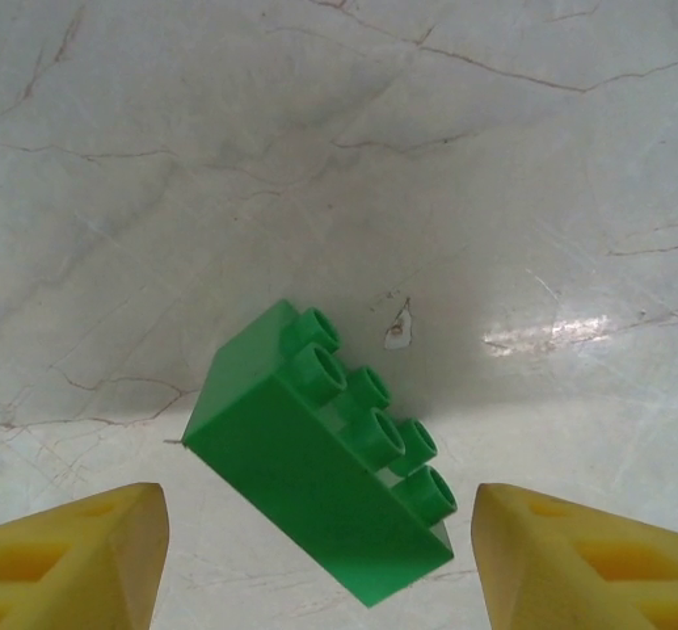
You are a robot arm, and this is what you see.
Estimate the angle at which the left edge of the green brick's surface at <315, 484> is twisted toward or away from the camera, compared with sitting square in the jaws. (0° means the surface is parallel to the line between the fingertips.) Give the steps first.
Normal (right, down, forward): x=0.07, y=0.35, z=-0.94
Line between the fingertips: x=1.00, y=-0.01, z=0.04
Result: 2 deg toward the camera.

